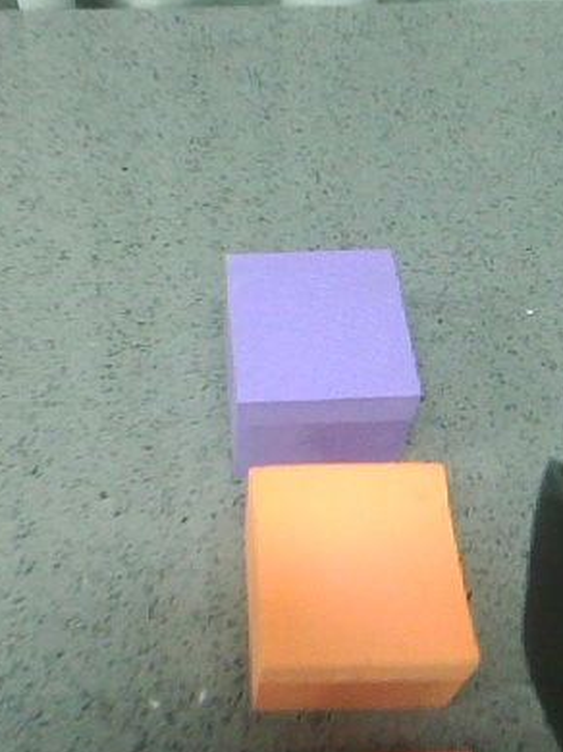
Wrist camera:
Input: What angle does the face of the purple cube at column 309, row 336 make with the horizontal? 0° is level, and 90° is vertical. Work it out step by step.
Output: Normal (right, down, forward): [0.05, -0.50, -0.87]
Up: [0.06, -0.51, -0.86]
Result: 1 deg
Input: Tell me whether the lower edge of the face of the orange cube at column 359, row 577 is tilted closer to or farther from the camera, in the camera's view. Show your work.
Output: Normal (right, down, forward): [0.04, -0.52, -0.85]
Result: closer to the camera
